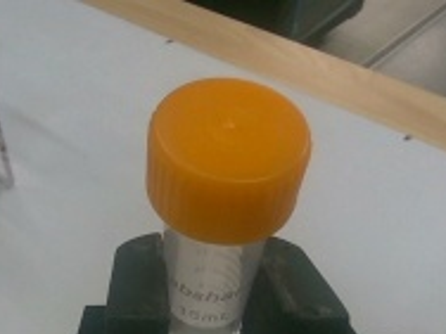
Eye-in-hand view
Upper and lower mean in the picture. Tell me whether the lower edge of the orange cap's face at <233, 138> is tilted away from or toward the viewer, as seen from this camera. toward the viewer
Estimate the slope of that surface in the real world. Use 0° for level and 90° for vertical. 17°
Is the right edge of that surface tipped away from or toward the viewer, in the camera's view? away from the viewer
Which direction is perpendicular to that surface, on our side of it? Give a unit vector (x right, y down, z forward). (0.18, -0.56, -0.81)
